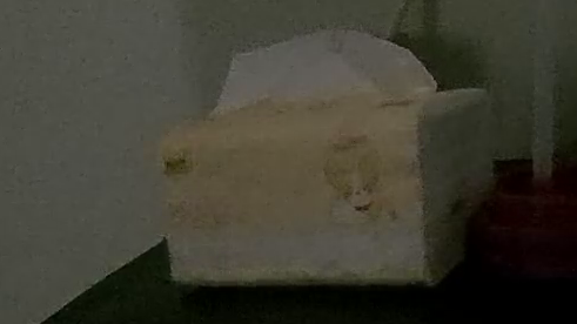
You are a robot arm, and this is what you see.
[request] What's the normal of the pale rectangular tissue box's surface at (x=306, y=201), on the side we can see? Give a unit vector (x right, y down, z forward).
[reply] (-0.50, 0.20, -0.84)
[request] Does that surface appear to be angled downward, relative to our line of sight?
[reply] Yes.
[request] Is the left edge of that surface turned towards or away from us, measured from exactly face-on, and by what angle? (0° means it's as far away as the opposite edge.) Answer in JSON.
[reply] {"direction": "away", "degrees": 30}
